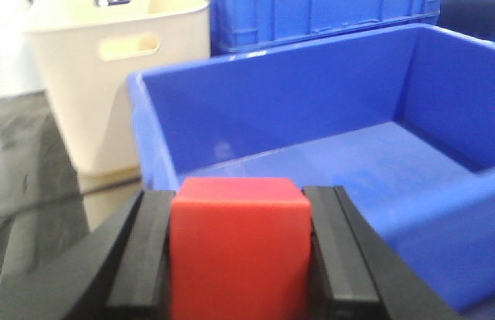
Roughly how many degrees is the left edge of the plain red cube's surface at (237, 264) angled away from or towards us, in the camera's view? 0 degrees.
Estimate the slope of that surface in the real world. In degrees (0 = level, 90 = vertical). 71 degrees.
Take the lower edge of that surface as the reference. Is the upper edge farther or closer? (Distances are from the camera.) Closer.
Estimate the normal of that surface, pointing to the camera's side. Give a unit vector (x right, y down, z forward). [0.02, 0.28, -0.96]
